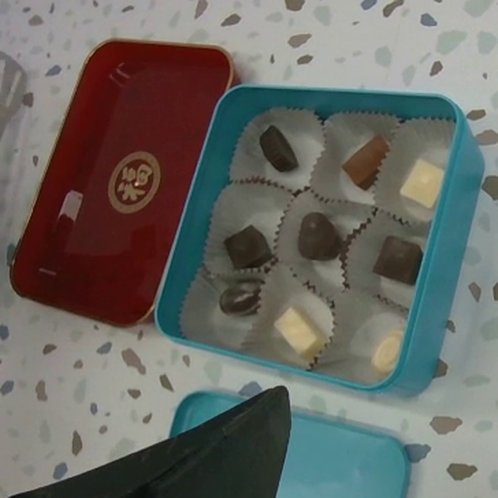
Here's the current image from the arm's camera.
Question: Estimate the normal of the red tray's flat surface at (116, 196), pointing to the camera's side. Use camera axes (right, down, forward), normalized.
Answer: [-0.59, -0.30, -0.75]

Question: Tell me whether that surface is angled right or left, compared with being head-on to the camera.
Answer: left

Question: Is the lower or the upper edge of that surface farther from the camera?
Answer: upper

